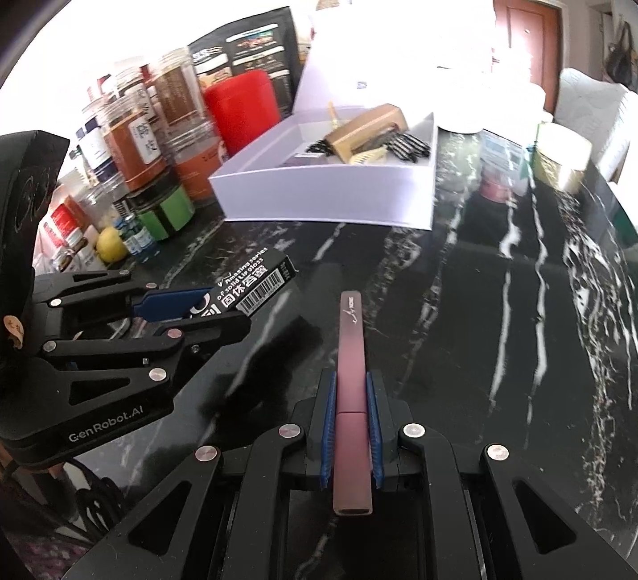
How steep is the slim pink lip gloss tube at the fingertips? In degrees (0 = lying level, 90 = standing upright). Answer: 7°
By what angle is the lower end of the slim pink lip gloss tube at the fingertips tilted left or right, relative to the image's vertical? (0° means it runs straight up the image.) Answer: 0°
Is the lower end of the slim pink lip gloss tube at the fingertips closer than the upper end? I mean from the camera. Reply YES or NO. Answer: YES
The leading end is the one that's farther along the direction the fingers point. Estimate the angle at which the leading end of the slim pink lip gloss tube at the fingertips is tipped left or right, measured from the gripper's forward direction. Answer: 0°
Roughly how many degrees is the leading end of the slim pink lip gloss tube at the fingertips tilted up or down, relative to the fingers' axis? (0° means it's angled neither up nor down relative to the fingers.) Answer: 32° up
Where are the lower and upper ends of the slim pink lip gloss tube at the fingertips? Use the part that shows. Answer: [351, 515] and [350, 291]
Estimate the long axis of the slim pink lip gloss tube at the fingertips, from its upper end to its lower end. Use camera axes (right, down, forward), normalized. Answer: x=-0.08, y=0.69, z=-0.72
